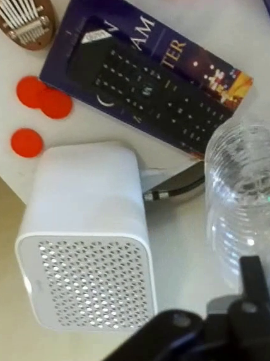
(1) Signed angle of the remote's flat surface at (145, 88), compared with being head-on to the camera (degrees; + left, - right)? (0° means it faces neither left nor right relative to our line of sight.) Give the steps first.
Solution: Normal (right, down, forward): [0.07, 0.42, -0.90]
Result: -5
